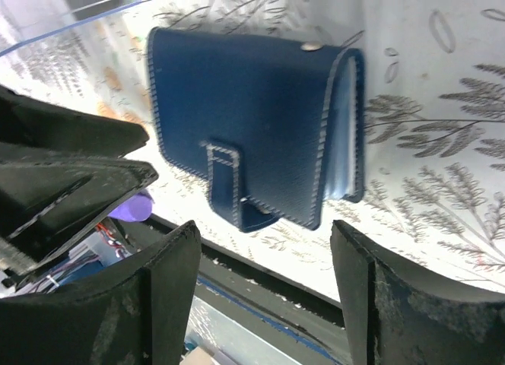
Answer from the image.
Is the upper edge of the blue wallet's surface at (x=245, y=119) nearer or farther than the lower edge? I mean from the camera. Nearer
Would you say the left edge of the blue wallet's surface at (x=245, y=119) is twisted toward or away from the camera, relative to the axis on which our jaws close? Away from the camera
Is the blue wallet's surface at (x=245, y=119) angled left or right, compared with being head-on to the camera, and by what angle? Left by 41 degrees
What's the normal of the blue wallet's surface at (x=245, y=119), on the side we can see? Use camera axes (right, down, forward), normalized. (-0.62, 0.40, -0.68)
